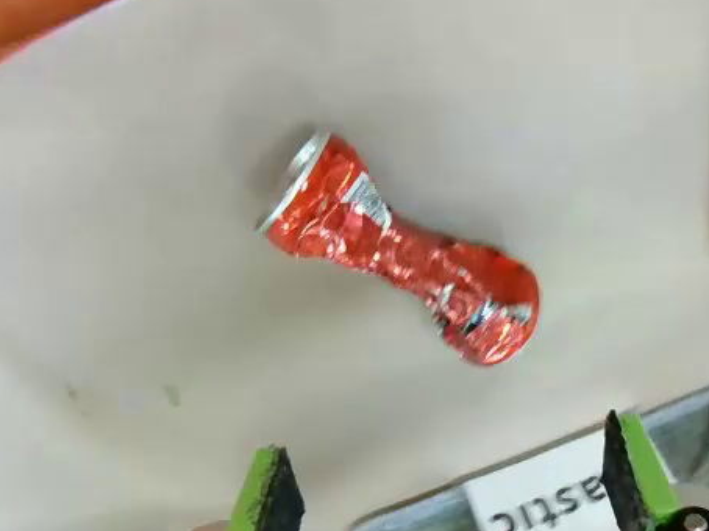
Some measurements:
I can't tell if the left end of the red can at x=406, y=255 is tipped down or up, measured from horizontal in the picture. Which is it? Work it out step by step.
Ends: left x=279, y=177; right x=533, y=333
Result: Up
